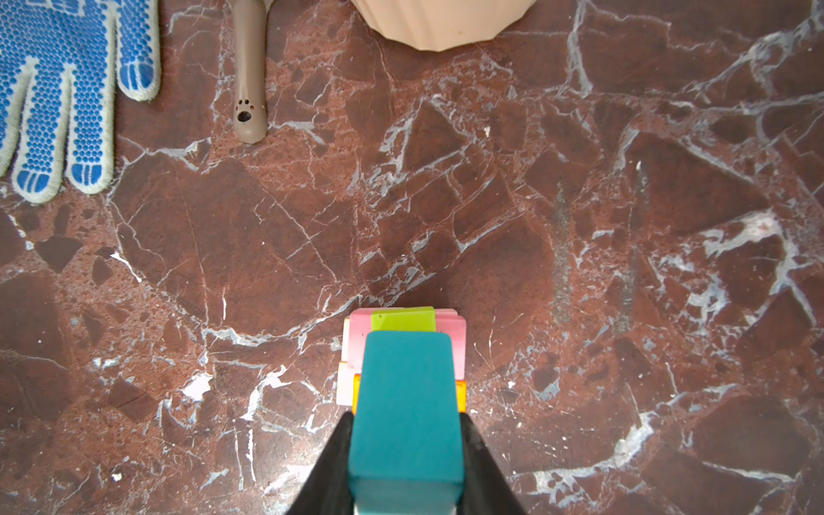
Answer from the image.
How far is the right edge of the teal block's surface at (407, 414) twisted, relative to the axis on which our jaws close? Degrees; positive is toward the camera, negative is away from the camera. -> -1
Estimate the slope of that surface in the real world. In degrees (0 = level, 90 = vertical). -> 47°
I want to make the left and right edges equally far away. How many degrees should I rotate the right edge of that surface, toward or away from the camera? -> turn it 2° toward the camera
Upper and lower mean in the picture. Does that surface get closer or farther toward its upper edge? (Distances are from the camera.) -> farther
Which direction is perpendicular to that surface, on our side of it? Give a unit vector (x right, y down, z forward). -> x=0.04, y=-0.75, z=-0.66
